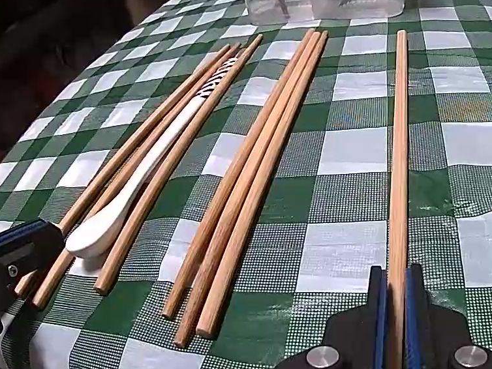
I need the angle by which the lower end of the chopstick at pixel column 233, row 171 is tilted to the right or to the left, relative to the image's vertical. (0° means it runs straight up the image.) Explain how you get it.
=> Ends: lower column 168, row 318; upper column 314, row 31
Result: To the left by 27°.
